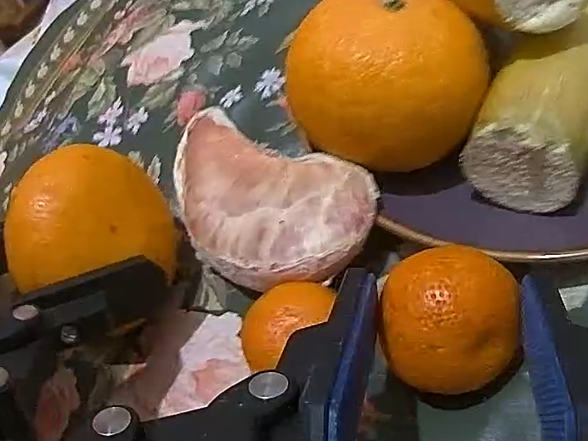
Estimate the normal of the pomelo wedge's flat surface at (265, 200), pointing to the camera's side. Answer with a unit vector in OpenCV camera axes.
x=-0.44, y=-0.54, z=-0.72
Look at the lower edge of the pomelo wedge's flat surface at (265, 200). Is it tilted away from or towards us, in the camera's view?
Towards us.
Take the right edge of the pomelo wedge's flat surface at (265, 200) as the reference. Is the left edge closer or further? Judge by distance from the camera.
Further.
